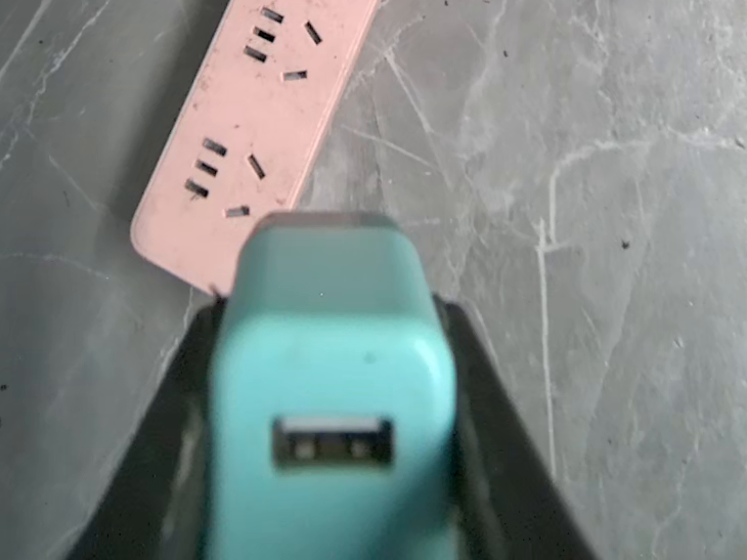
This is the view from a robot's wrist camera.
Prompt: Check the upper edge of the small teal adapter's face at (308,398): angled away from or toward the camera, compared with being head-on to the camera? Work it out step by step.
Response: Normal (right, down, forward): [0.07, 0.39, -0.92]
Result: toward

